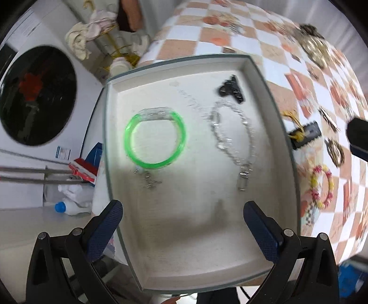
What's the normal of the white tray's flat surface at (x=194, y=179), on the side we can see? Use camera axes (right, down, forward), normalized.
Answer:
(-0.07, -0.18, -0.98)
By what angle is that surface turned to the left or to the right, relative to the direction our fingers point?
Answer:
left by 6°
